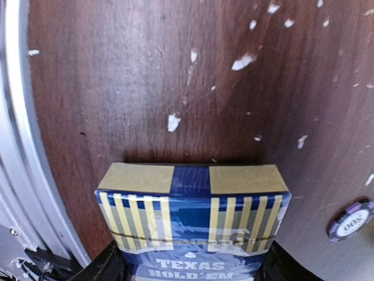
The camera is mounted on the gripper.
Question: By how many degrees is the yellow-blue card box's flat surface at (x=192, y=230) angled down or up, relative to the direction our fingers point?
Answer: up by 2°

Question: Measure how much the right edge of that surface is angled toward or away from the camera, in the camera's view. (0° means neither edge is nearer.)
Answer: toward by 2°

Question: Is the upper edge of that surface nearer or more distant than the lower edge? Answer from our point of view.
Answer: nearer

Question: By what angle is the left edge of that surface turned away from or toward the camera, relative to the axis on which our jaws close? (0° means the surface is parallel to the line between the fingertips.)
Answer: away by 2°

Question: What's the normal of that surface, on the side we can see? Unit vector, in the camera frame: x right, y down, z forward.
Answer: [-0.05, 0.38, -0.92]

